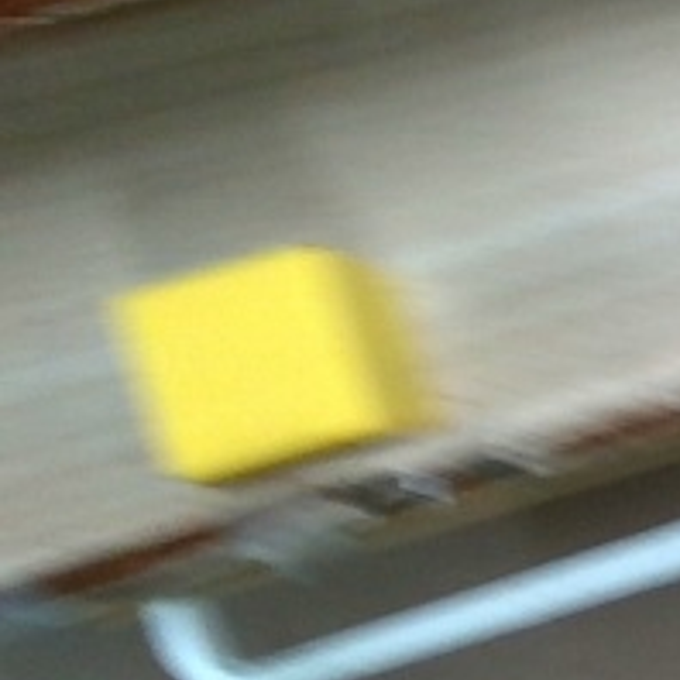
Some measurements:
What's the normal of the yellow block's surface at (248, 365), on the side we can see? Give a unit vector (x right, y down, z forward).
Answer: (-0.35, -0.14, -0.93)
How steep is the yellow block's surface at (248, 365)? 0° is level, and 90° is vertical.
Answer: 3 degrees
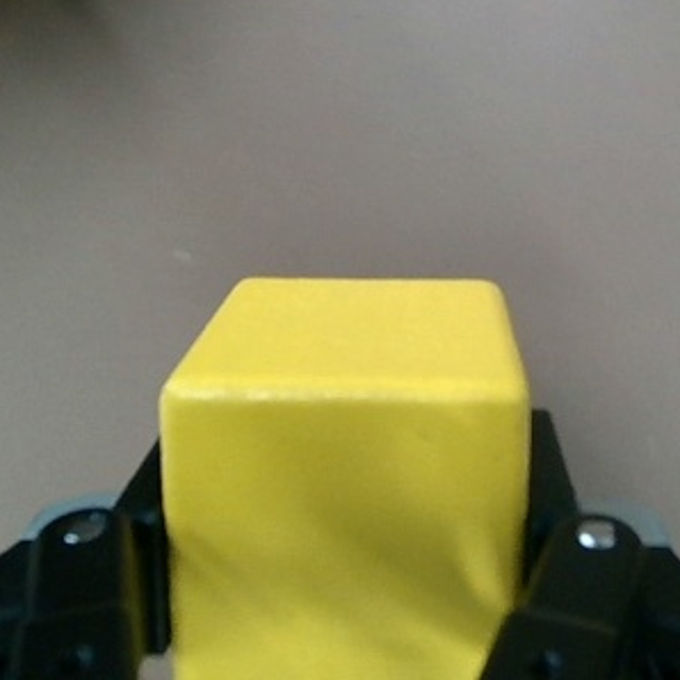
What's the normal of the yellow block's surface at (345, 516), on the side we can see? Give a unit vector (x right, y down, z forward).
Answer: (-0.12, 0.33, -0.94)
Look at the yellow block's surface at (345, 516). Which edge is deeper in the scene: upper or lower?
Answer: lower
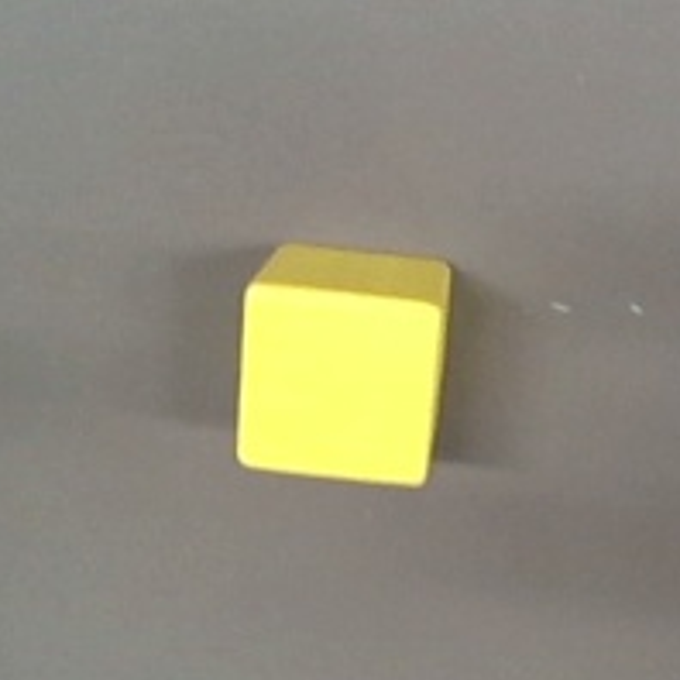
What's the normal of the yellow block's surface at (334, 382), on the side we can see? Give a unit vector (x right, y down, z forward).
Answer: (-0.12, 0.27, -0.95)
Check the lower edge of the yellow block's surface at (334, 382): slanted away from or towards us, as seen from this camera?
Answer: away
